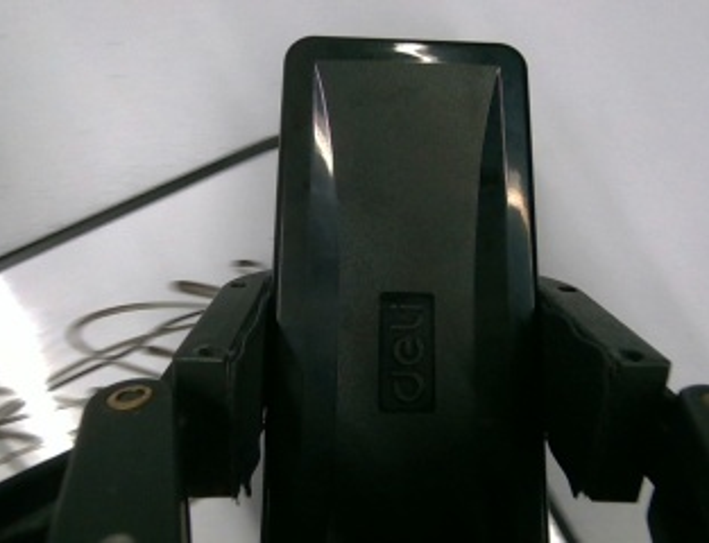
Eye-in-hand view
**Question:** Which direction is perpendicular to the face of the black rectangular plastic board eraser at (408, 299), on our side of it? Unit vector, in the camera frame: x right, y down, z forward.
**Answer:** (0.04, -0.14, -0.99)

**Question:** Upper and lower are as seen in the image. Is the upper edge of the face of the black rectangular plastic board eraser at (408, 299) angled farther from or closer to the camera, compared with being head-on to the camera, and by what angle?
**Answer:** Farther by 5°.

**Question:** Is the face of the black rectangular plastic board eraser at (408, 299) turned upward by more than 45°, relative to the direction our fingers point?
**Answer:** No.

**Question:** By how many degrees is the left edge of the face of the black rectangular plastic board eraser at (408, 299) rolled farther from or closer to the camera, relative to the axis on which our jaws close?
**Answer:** Closer by 1°.

